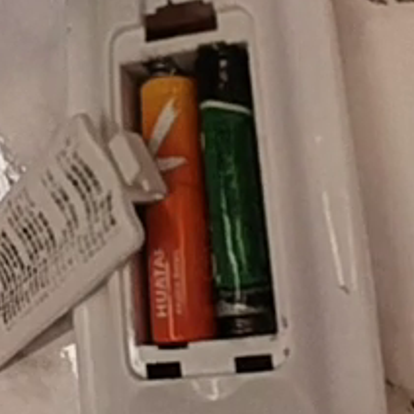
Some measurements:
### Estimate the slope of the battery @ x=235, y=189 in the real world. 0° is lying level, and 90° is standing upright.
0°

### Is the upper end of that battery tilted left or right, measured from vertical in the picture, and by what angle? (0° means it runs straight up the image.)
6° left

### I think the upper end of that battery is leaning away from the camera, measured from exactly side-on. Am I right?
yes

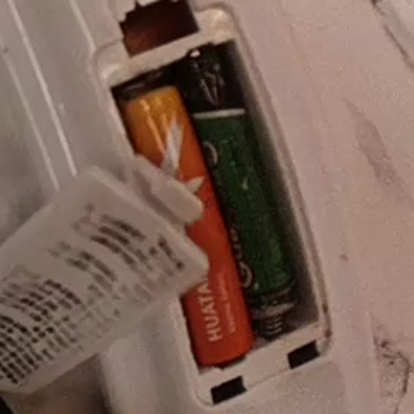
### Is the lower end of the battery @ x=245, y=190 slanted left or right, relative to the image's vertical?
right

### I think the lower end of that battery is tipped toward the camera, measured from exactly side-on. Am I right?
no

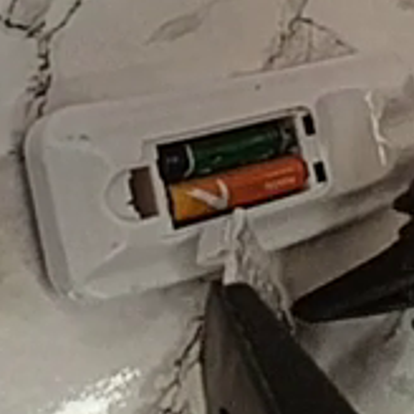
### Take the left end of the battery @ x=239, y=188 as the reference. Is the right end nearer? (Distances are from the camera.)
no

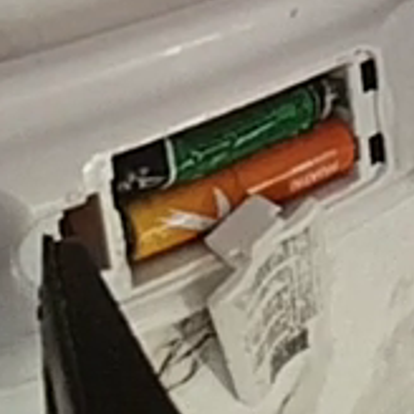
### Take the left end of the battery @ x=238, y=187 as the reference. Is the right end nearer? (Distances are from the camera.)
no

